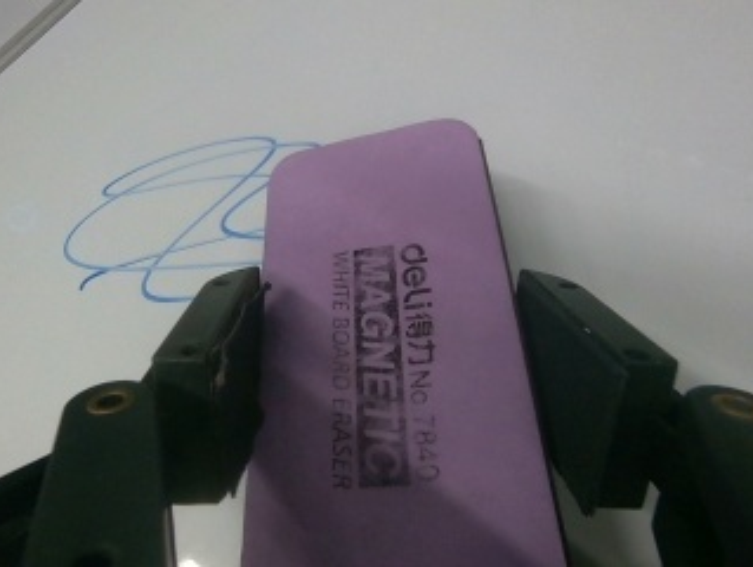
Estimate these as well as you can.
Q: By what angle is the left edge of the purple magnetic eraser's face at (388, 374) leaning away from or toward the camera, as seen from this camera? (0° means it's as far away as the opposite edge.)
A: away by 10 deg
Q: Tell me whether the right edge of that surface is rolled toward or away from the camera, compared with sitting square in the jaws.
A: toward
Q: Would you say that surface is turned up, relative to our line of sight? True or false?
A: true
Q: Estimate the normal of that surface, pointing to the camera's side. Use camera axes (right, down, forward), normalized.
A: x=-0.19, y=-0.43, z=-0.88
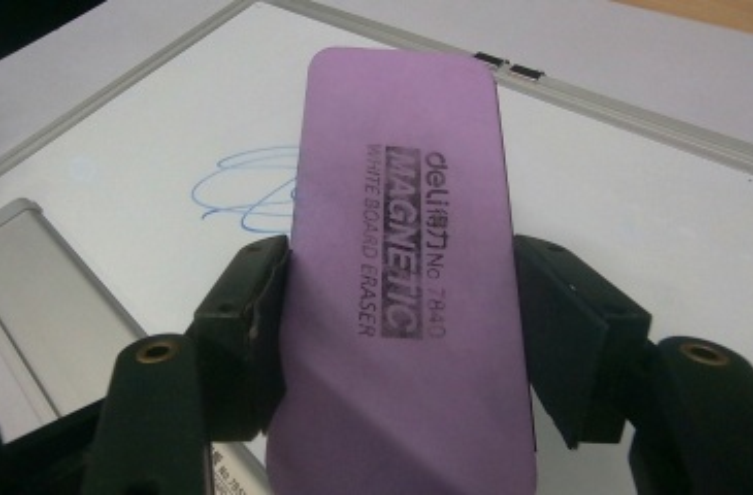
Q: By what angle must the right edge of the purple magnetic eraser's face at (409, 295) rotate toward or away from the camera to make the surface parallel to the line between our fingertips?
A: turn it away from the camera by 1 deg
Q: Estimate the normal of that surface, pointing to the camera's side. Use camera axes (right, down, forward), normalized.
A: x=0.04, y=-0.36, z=-0.93
